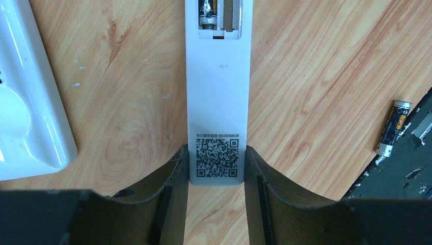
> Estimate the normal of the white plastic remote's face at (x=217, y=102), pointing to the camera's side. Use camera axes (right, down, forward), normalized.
(0.05, 0.23, -0.97)
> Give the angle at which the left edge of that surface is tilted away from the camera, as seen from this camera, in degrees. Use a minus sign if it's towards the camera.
-3
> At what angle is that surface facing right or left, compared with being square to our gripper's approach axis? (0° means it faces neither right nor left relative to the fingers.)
right by 4 deg
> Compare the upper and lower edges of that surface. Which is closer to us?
the upper edge
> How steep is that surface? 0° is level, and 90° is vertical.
3 deg
